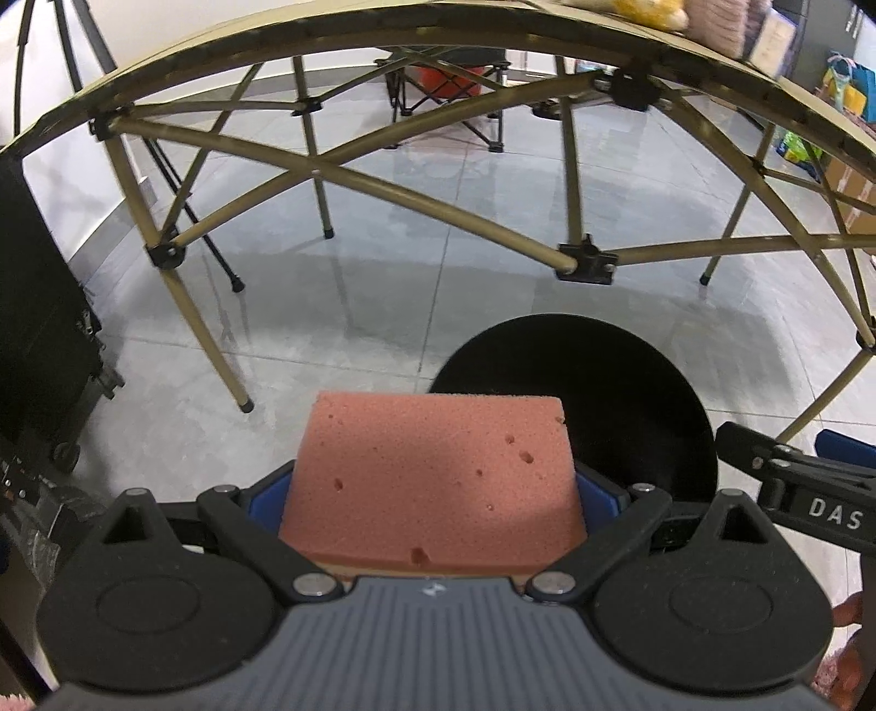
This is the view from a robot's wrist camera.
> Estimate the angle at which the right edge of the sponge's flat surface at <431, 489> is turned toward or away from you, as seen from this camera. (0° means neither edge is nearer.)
1° away
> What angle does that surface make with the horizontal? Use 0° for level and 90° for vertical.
11°
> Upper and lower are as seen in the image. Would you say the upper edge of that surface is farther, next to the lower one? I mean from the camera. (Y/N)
Y
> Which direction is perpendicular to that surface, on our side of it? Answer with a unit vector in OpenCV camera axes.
(0.03, -0.74, -0.67)
